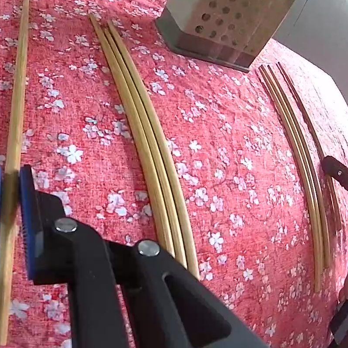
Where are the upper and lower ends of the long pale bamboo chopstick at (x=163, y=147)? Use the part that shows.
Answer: (x=108, y=21) and (x=194, y=280)
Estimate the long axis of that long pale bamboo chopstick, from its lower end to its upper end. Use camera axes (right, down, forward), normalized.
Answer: (-0.32, -0.89, 0.32)
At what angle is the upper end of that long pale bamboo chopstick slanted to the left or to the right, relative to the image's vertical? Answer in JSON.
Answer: {"direction": "left", "degrees": 18}
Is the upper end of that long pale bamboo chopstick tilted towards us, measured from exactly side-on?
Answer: nope
